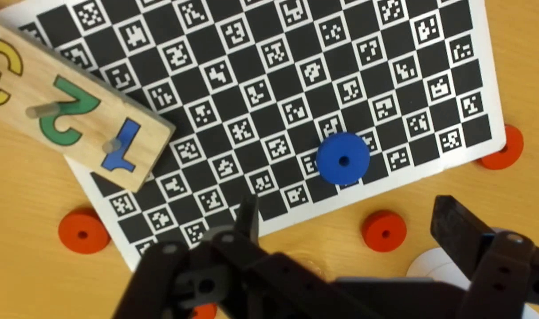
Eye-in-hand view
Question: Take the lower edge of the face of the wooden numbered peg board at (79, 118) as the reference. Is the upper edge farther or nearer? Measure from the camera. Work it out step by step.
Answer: Normal (right, down, forward): (-0.01, 0.30, -0.95)
Result: Nearer.

